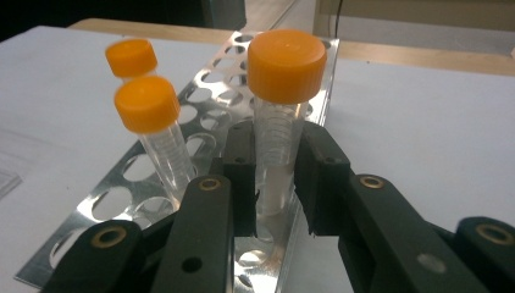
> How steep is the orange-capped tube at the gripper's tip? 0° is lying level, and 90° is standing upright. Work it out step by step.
Ends: lower <271, 216>; upper <286, 29>
Axis, upper to lower (right, down, forward): [0.00, 0.65, 0.76]
Up: [-0.05, -0.70, -0.72]
Result: 85 degrees
